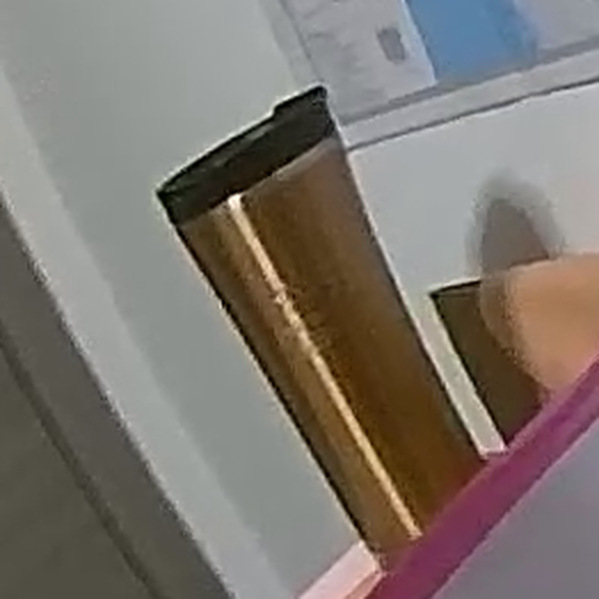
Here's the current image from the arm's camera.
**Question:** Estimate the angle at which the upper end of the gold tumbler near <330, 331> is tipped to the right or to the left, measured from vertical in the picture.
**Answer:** left by 26°

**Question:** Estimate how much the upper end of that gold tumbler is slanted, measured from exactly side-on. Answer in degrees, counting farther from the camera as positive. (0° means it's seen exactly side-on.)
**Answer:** -17

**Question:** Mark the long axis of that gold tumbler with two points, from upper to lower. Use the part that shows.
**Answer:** <236, 127> and <436, 529>

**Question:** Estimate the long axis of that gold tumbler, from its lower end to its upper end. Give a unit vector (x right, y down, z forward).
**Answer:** [-0.46, -0.85, -0.25]

